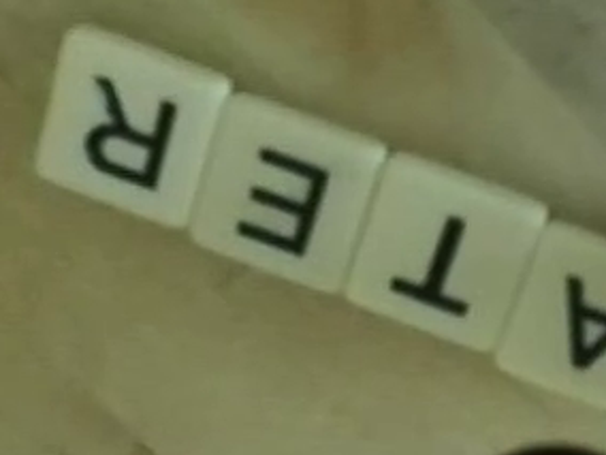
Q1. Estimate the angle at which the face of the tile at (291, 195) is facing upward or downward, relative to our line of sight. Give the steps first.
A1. Normal (right, down, forward): (-0.24, 0.37, -0.90)
Result: Down by 21 deg.

